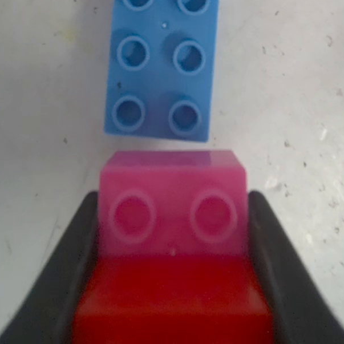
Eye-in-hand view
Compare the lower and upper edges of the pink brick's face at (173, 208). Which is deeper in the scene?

Lower

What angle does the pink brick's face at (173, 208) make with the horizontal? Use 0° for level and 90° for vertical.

7°

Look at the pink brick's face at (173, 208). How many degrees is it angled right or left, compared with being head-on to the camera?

Left by 1°

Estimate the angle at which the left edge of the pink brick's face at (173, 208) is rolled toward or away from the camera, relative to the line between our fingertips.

0°

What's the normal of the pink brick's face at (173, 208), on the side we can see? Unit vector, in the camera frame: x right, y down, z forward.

x=-0.01, y=0.28, z=-0.96

